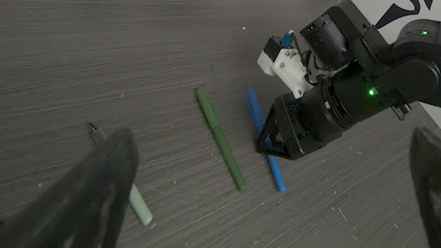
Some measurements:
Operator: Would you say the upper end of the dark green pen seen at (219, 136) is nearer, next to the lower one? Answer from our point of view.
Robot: no
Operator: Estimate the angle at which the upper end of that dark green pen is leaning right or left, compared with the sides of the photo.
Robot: left by 24 degrees
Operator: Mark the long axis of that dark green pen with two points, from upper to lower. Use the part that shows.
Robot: (198, 88) and (243, 190)
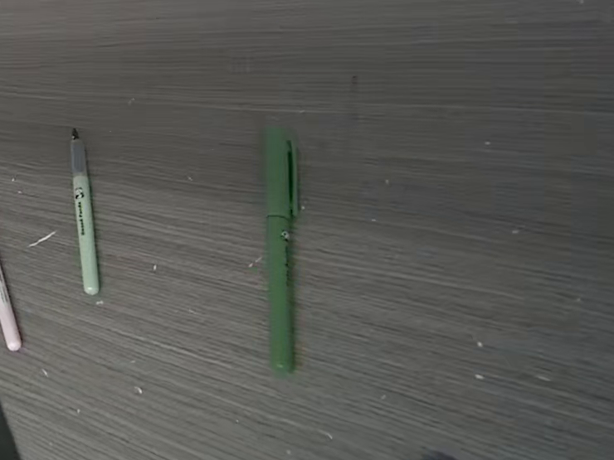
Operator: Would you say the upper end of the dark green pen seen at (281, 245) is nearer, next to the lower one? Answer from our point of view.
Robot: no
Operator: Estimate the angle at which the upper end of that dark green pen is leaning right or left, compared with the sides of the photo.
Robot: 0 degrees
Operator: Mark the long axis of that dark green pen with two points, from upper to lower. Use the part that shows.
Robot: (281, 129) and (281, 372)
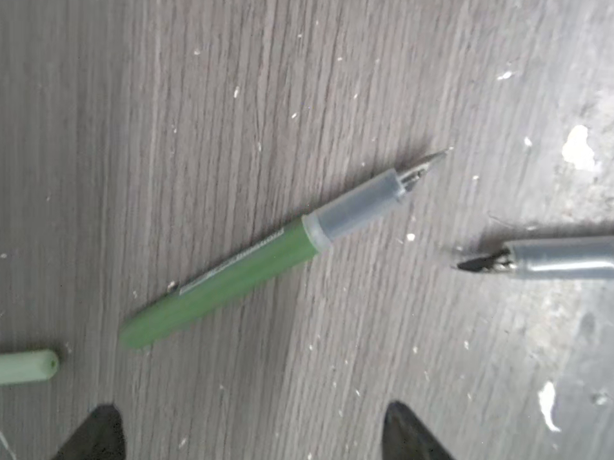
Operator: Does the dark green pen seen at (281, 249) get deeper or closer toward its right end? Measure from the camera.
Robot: closer
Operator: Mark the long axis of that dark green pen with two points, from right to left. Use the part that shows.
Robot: (445, 157) and (119, 340)
